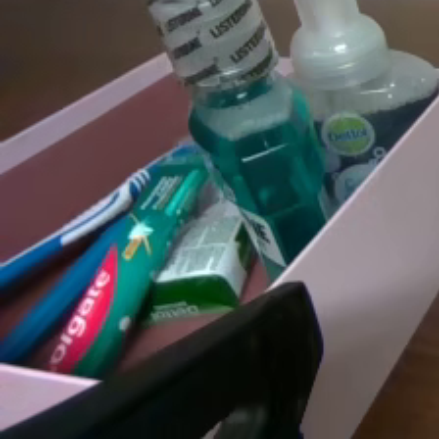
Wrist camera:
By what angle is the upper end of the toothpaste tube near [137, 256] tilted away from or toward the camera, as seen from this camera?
Away by 17°.

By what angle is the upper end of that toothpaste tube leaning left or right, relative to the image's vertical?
Right by 29°.

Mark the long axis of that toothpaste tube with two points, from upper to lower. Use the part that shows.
[192, 155] and [72, 374]

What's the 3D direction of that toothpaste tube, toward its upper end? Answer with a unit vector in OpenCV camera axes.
x=0.33, y=-0.88, z=0.35

